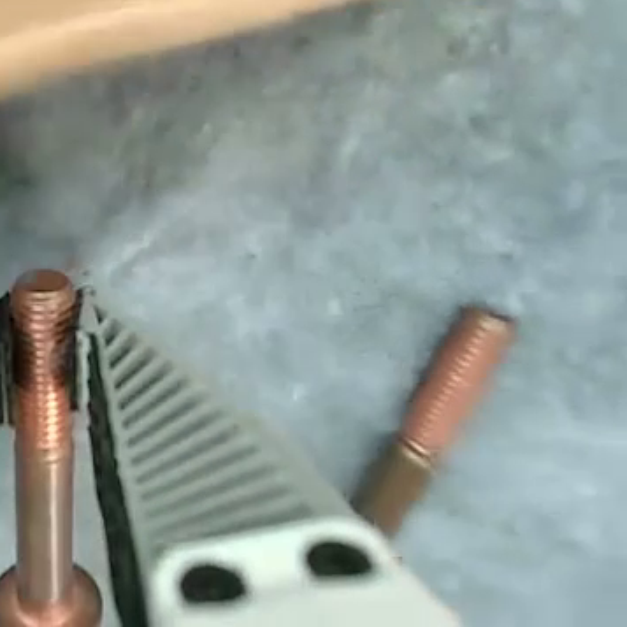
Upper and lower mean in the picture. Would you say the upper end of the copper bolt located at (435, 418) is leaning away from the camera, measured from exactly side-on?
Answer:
No.
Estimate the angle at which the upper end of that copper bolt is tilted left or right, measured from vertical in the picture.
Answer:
Right by 29°.
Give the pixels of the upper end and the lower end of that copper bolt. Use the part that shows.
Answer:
(495, 311) and (374, 525)
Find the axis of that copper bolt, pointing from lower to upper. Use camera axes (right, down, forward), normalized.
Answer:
(0.34, -0.79, -0.51)
